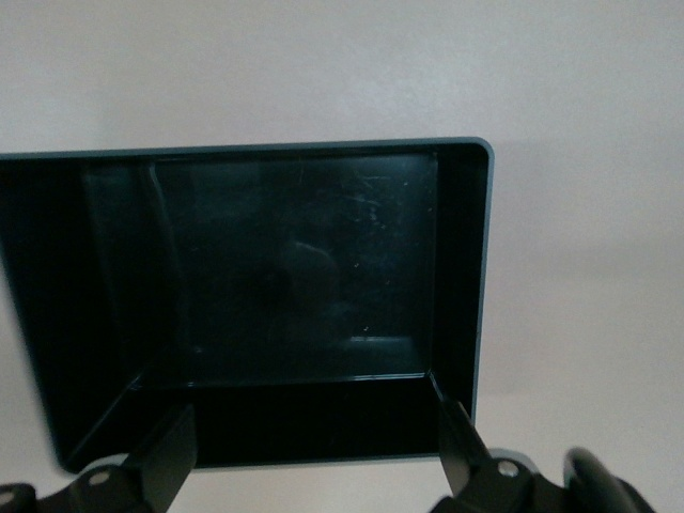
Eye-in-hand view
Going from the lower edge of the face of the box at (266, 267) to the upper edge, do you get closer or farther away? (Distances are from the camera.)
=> Closer
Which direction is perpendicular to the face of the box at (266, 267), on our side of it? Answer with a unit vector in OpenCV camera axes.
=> [0.02, 0.27, -0.96]
